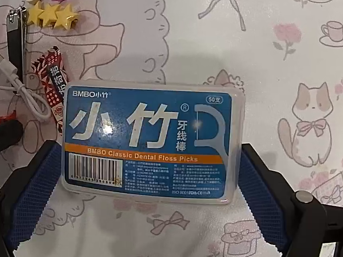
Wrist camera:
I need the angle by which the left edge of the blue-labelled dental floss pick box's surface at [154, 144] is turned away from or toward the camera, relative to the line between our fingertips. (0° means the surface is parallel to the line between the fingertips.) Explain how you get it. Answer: Normal (right, down, forward): [-0.04, 0.07, -1.00]
Line between the fingertips: [0.99, -0.01, 0.10]
Result: 8° away from the camera
